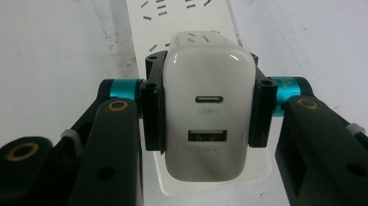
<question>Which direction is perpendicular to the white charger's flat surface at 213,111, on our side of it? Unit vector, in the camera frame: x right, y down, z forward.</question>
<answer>(-0.02, 0.36, -0.93)</answer>
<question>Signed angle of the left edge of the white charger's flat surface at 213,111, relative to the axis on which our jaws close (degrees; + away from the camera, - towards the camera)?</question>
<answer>2</answer>
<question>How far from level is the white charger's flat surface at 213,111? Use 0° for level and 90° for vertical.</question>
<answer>26 degrees.</answer>
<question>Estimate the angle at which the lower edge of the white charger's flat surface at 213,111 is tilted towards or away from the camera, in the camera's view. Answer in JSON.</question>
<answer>{"direction": "away", "degrees": 23}</answer>
